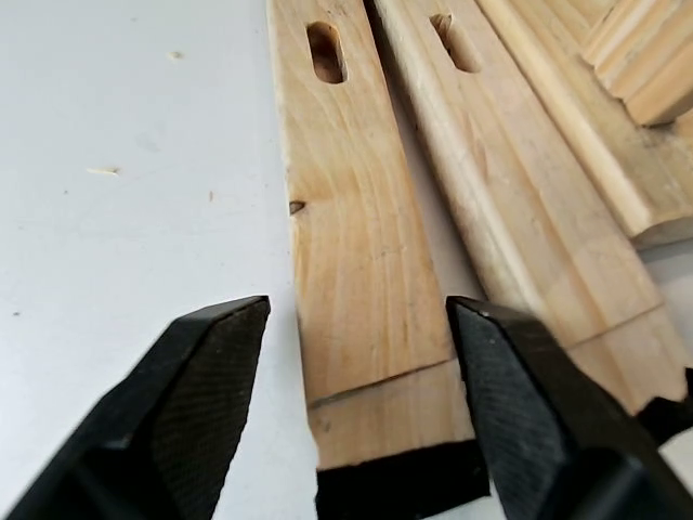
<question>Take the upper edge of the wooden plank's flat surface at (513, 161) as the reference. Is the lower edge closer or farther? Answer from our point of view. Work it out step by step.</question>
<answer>Normal (right, down, forward): (-0.05, -0.41, -0.91)
Result: Closer</answer>
